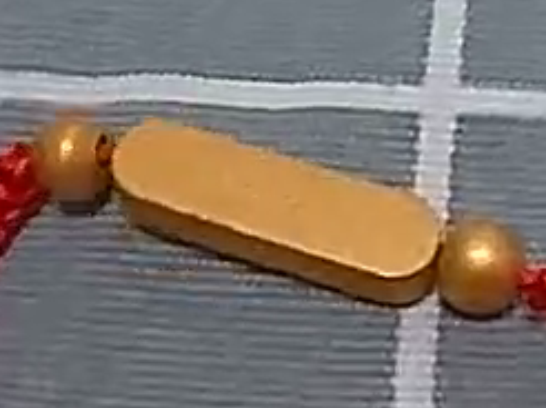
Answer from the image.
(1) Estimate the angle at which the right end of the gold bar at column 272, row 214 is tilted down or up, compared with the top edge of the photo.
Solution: down by 18 deg
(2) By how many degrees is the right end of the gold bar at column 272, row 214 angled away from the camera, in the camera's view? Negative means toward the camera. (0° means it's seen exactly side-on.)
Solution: -10
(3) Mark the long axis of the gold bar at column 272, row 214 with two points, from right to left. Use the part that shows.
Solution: column 437, row 265 and column 108, row 158
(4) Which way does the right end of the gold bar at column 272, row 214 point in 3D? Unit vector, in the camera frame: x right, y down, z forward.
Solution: x=0.94, y=0.30, z=-0.17
